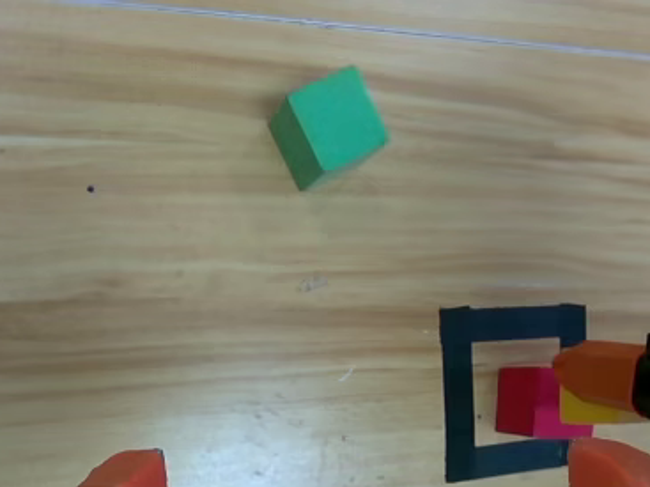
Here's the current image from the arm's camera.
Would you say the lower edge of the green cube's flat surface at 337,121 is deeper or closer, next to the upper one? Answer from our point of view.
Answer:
Closer
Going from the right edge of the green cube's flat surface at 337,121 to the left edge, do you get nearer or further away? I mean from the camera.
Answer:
Nearer
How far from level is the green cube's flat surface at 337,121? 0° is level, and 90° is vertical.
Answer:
1 deg
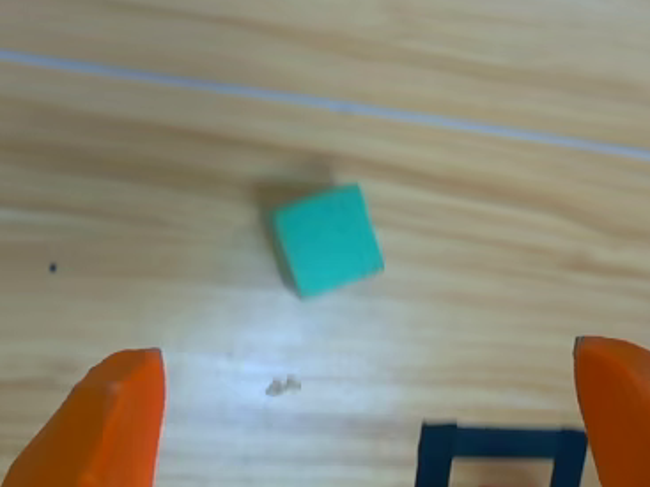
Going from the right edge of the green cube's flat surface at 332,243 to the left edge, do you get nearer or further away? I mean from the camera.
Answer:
Nearer
